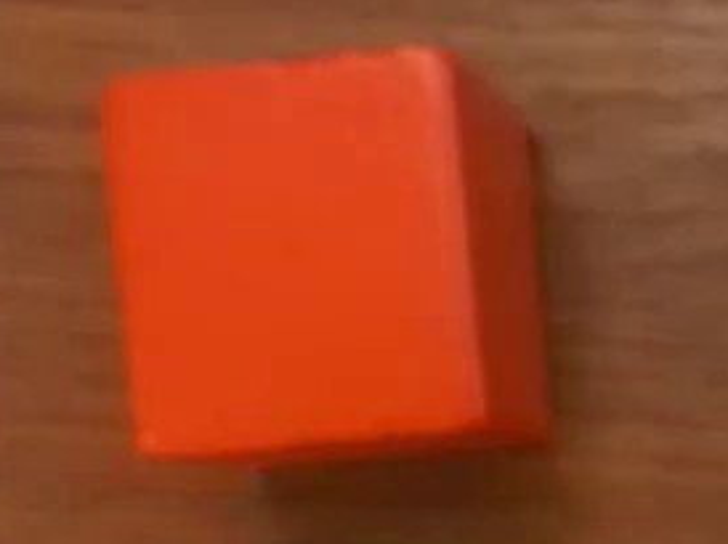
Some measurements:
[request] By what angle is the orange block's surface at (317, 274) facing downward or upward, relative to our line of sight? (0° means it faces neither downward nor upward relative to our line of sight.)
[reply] Up by 7 deg.
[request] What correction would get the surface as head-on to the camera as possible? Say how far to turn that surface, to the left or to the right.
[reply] Turn it right by 20 deg.
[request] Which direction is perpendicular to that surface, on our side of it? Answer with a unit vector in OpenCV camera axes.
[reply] (-0.32, -0.12, -0.94)
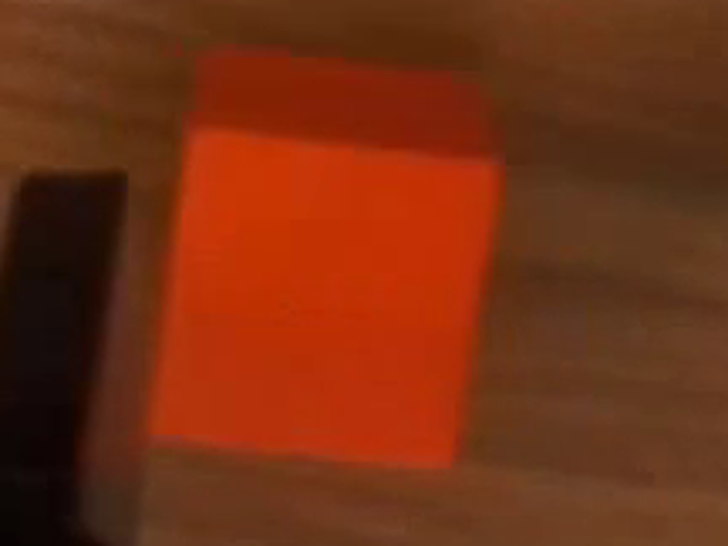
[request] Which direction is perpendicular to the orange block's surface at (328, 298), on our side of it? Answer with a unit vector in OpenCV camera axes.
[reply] (0.02, 0.32, -0.95)
